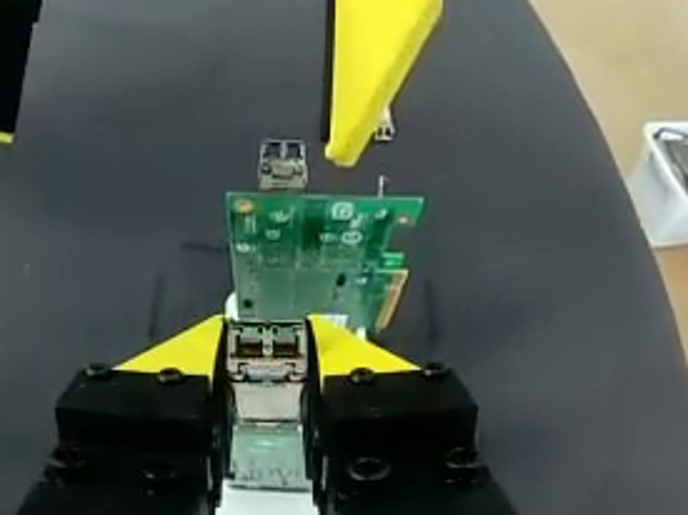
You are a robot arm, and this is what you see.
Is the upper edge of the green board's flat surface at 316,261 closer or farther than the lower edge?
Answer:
closer
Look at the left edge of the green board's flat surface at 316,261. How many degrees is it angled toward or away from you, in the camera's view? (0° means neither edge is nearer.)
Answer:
0 deg
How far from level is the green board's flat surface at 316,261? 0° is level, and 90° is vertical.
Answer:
87 deg
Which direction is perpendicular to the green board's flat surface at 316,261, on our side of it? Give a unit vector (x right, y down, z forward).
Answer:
(0.04, 0.81, -0.59)
